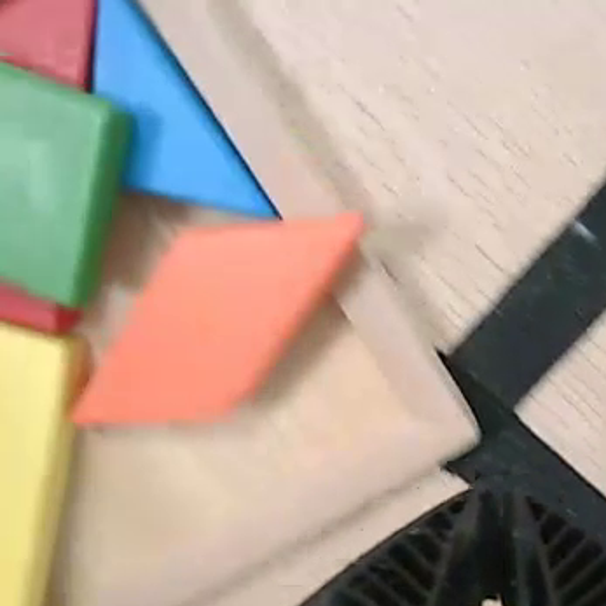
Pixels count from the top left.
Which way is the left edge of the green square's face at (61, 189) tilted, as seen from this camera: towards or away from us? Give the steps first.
Normal (right, down, forward): (-0.22, 0.18, -0.96)
Result: away
